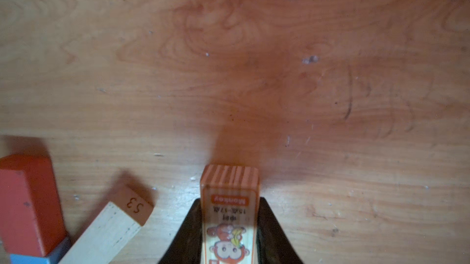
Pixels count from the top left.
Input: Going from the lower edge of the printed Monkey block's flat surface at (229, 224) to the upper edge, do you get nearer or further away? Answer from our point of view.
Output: Nearer
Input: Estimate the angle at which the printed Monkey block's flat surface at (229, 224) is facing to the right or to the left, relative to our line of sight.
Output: 6° to the left
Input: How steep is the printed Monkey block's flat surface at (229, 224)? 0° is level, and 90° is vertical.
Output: 4°
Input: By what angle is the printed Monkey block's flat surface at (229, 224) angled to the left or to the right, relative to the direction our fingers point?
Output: 4° to the left
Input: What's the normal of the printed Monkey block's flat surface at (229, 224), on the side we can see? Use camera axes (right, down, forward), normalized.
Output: (-0.05, 0.27, -0.96)
